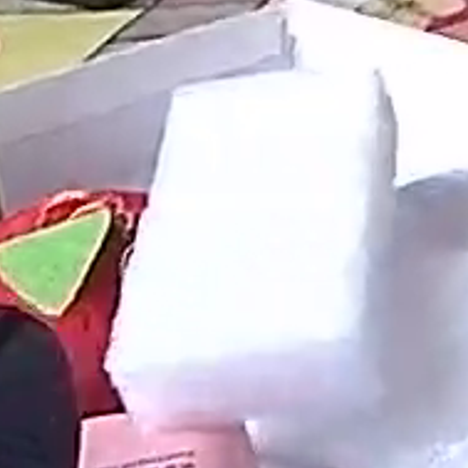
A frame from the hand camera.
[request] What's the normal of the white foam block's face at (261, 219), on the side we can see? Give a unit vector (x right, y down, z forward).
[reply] (-0.28, -0.72, -0.64)
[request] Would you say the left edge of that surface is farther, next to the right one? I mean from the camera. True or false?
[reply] True
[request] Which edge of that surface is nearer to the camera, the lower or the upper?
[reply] Lower
